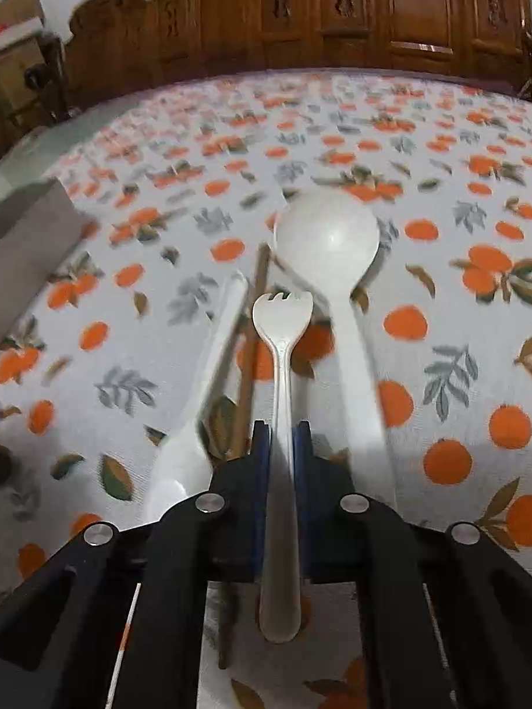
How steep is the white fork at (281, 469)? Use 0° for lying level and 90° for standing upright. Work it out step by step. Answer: Ends: upper (282, 292); lower (280, 643)
Axis, lower to upper (right, down, forward): (0.03, -0.81, 0.58)
Up: (-0.19, -0.55, -0.81)
Result: 2°
